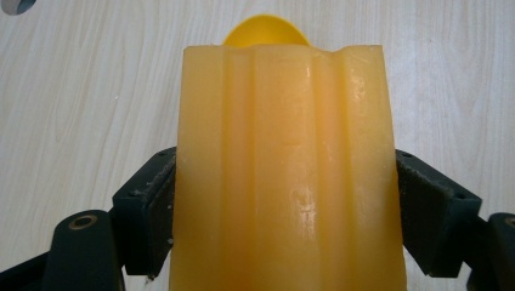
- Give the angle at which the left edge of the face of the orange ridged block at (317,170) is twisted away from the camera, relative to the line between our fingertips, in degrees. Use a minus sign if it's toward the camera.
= -3
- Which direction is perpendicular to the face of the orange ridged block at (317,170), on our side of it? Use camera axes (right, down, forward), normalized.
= x=0.05, y=-0.15, z=-0.99
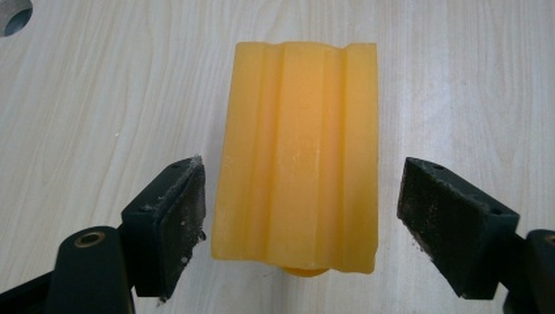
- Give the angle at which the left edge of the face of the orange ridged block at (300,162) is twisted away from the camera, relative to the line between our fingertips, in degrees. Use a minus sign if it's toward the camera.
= 4
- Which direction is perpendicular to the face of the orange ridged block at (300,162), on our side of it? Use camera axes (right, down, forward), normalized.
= x=-0.08, y=-0.24, z=-0.97
